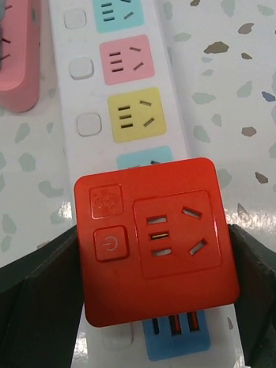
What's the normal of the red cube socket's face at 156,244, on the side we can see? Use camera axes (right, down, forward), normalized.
[-0.08, -0.23, -0.97]
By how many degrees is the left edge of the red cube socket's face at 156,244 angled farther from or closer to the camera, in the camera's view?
1 degree farther
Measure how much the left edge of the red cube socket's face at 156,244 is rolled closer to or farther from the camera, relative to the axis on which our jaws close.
1 degree closer
